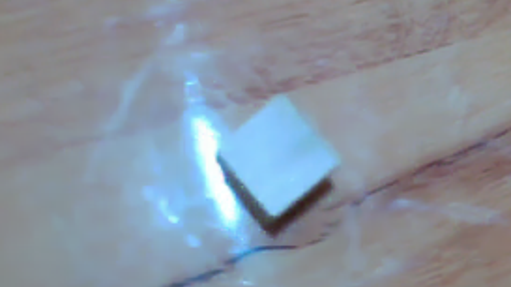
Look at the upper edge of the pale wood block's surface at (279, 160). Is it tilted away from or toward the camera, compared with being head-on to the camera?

away

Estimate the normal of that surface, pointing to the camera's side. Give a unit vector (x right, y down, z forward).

(0.02, -0.19, -0.98)

